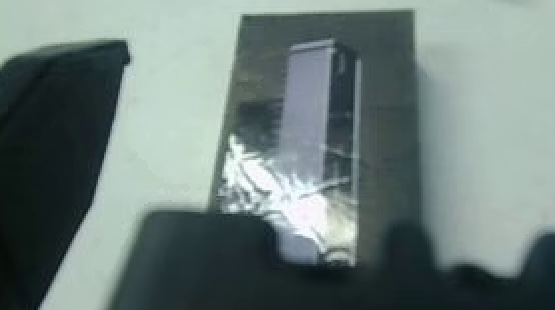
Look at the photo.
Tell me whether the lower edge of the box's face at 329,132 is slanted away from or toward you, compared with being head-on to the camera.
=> toward me
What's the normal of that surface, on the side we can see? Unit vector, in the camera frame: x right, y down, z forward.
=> (-0.18, -0.48, -0.86)
